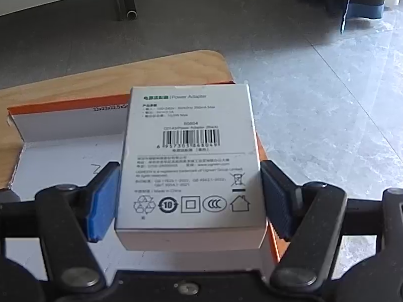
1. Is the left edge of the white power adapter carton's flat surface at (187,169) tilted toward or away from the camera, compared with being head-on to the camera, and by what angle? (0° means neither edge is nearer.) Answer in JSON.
{"direction": "away", "degrees": 2}
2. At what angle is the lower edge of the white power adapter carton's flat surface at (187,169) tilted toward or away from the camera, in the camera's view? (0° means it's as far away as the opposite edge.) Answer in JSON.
{"direction": "toward", "degrees": 32}
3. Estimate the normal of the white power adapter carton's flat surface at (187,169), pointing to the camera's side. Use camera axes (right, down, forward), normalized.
x=0.00, y=-0.57, z=-0.82
